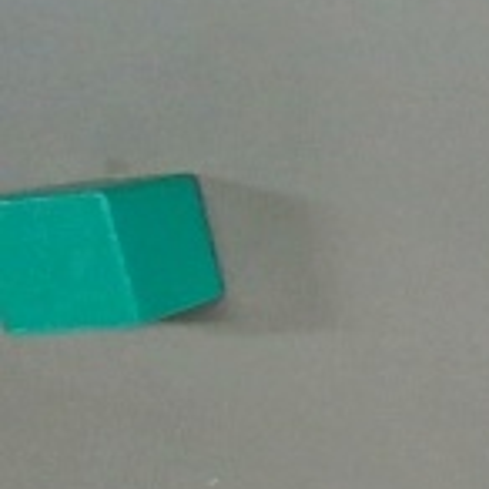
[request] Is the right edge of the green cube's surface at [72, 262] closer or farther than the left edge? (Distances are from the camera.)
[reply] closer
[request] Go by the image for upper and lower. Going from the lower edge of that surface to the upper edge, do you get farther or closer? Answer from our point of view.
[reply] closer
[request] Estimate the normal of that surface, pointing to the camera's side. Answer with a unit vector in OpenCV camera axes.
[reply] x=-0.45, y=0.23, z=-0.86
